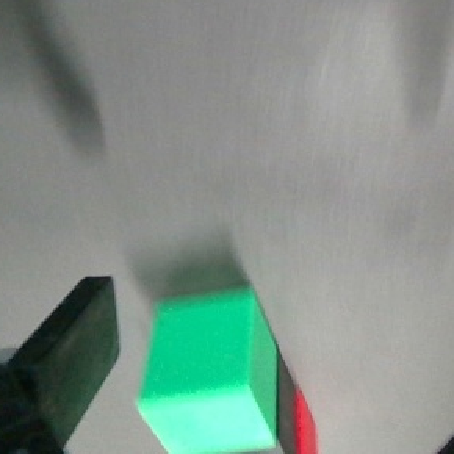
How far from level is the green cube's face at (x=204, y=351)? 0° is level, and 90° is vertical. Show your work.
Normal (right, down, forward): (-0.20, -0.82, -0.54)
Up: (-0.05, 0.73, -0.68)
Result: 77°.
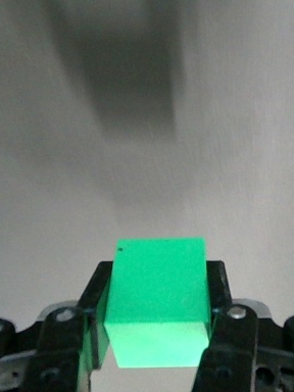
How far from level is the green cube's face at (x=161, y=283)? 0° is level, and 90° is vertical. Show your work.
Normal (right, down, forward): (-0.09, -0.74, -0.67)
Up: (-0.10, 0.71, -0.70)
Result: 88°.
